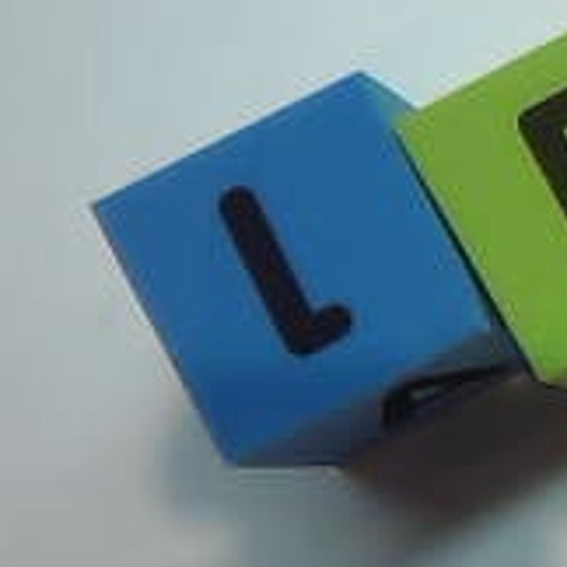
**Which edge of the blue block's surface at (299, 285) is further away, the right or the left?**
Left.

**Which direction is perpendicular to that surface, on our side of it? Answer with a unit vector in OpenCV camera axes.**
x=-0.37, y=-0.11, z=-0.92

